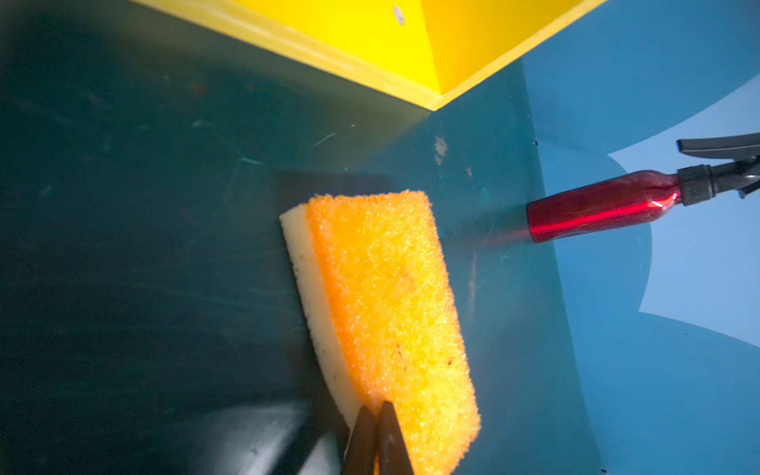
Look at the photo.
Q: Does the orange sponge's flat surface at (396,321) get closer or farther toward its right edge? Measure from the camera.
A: Farther
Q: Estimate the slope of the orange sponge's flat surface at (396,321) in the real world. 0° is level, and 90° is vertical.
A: 4 deg
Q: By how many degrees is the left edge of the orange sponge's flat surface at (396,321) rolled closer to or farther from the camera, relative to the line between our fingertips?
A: Closer to the camera by 39 deg
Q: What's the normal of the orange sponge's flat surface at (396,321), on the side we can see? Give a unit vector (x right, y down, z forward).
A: [0.66, -0.24, -0.71]
